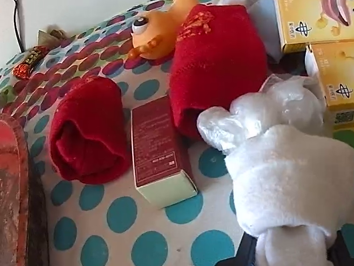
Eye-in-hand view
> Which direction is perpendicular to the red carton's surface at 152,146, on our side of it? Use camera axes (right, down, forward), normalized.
(-0.34, -0.59, -0.73)
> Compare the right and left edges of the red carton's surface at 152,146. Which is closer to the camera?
right
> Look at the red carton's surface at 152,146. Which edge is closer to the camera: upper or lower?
lower
